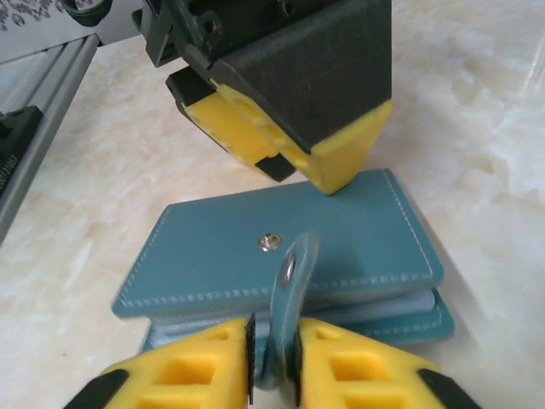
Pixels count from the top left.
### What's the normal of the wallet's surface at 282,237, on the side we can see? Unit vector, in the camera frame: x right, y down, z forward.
(-0.17, -0.79, -0.59)

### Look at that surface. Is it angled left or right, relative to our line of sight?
Left.

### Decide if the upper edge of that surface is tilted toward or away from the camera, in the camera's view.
Away.

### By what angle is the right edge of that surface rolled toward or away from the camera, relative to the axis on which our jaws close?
Toward by 10 degrees.

